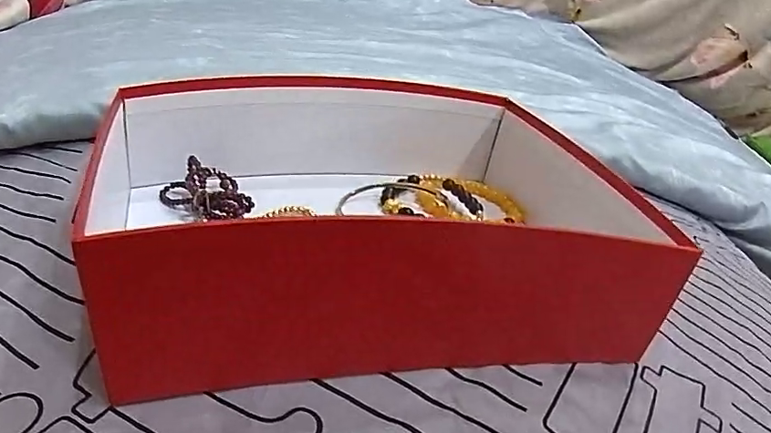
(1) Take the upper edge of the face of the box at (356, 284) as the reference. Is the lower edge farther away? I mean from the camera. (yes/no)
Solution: Yes
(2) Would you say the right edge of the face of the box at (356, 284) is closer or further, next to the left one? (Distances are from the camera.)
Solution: Further
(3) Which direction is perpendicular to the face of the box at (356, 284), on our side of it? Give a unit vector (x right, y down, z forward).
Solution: (0.29, 0.50, -0.82)
